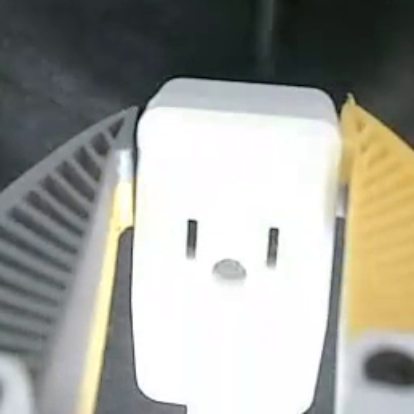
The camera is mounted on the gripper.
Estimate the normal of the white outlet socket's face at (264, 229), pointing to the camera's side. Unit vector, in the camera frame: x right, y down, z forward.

x=-0.10, y=0.52, z=-0.85

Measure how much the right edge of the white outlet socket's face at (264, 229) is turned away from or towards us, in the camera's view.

towards by 2°

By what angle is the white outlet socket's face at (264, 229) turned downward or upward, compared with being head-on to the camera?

down by 33°

